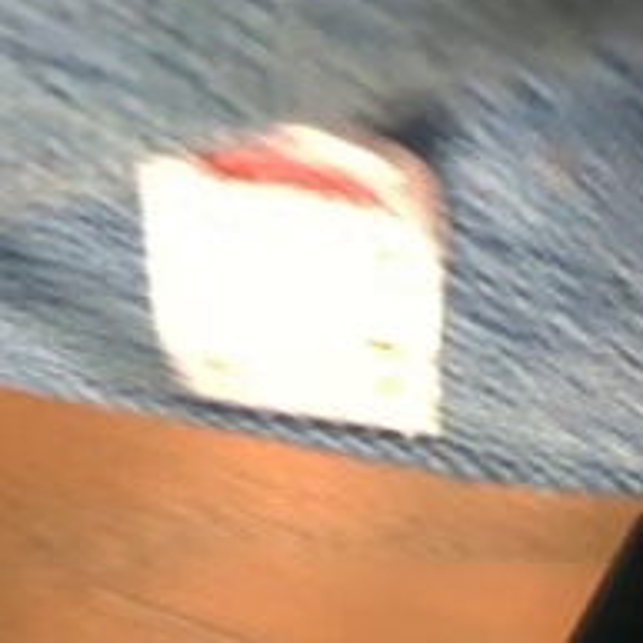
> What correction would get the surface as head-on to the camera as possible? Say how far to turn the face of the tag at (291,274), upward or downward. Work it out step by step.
Normal (right, down, forward): x=-0.33, y=0.70, z=-0.63
Result: turn it 46° up
